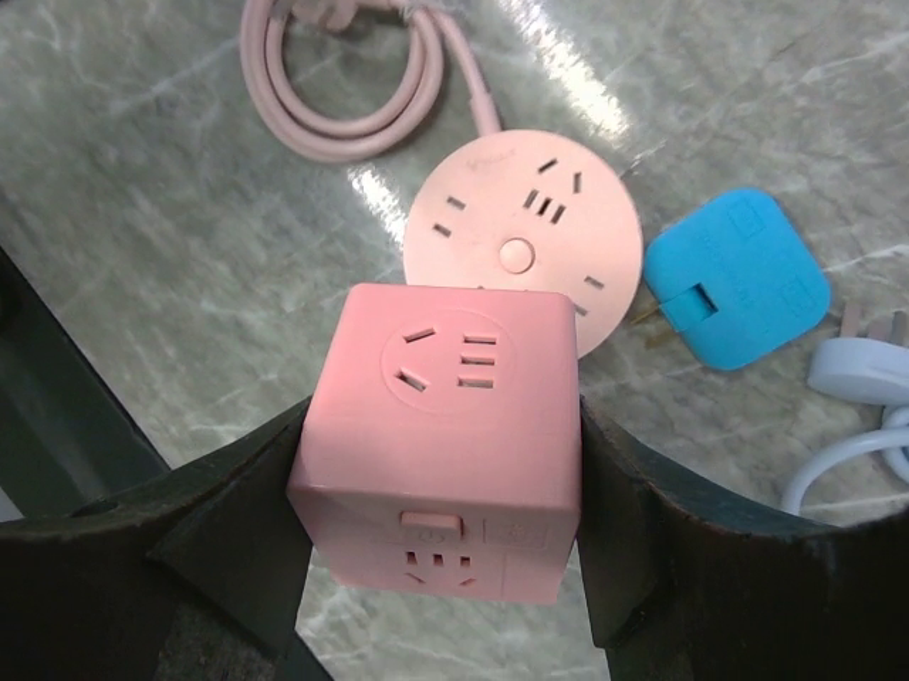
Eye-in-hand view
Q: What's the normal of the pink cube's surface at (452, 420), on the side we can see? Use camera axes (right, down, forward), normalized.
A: (-0.07, -0.64, -0.77)
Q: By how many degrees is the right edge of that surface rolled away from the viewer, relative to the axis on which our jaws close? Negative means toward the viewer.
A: -2
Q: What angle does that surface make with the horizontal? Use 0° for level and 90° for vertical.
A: 52 degrees.
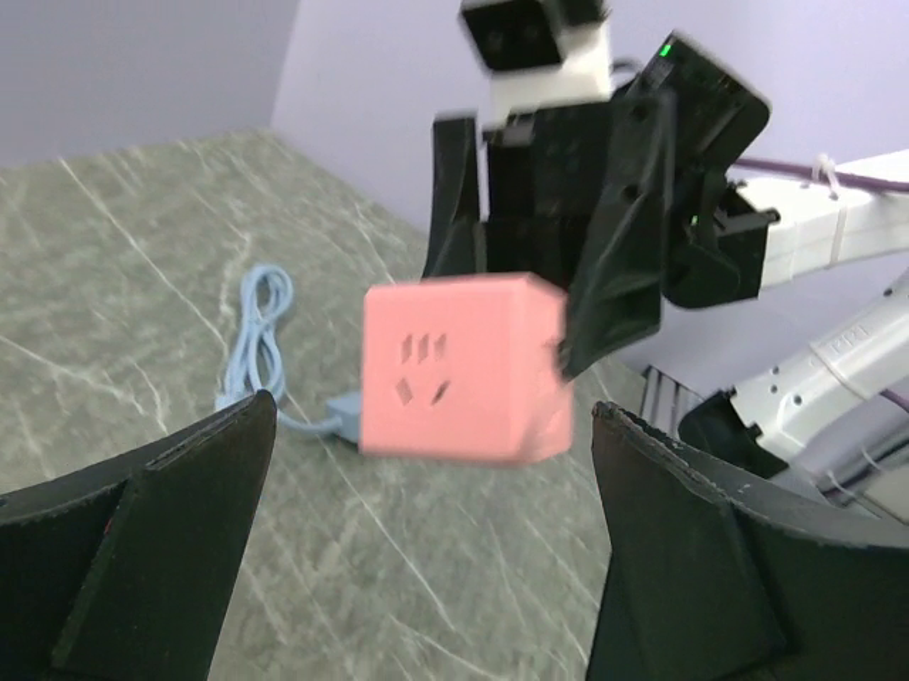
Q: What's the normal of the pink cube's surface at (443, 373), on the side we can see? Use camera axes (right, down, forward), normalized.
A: (-0.44, -0.05, -0.90)
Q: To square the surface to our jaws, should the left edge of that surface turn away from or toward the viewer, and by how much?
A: Turn it toward the viewer by 26 degrees.
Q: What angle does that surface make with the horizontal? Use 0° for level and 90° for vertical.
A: 70 degrees.
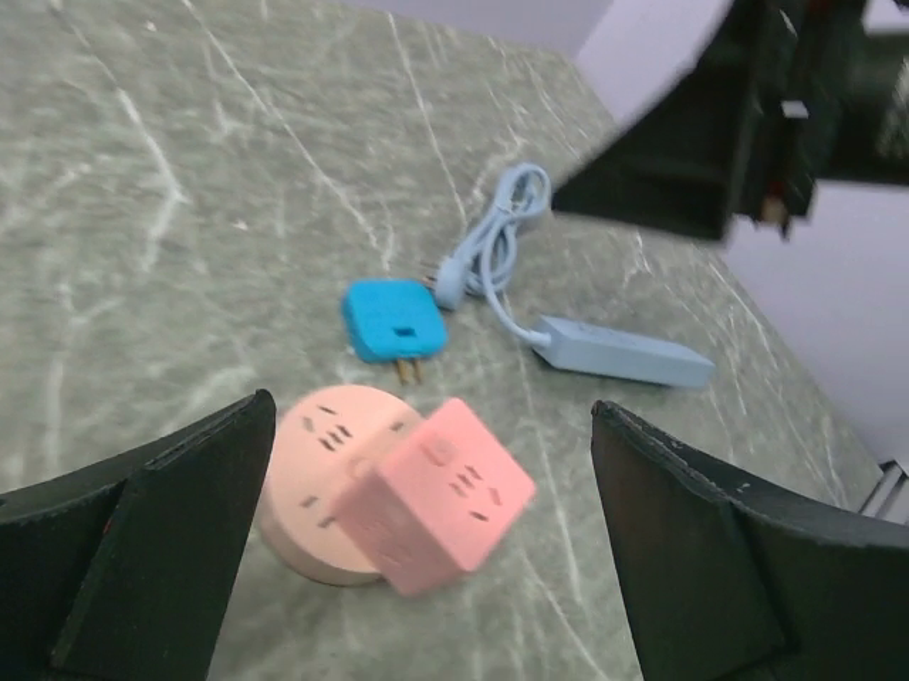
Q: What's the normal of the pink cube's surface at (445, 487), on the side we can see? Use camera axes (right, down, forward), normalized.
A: (0.48, -0.52, -0.71)
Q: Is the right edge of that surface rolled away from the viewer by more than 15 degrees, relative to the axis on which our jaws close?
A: Yes.
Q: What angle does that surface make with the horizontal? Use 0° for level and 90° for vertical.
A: 0 degrees.
